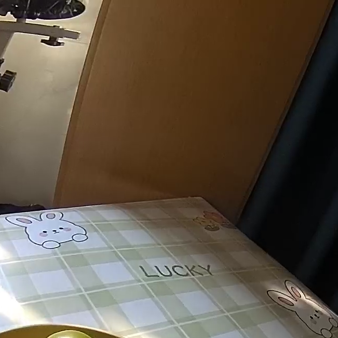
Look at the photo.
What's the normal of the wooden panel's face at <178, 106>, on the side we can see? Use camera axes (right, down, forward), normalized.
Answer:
x=0.11, y=0.36, z=-0.93
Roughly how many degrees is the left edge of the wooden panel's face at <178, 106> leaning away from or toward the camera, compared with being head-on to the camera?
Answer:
8° toward
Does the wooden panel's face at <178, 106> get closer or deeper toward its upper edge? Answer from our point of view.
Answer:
Closer
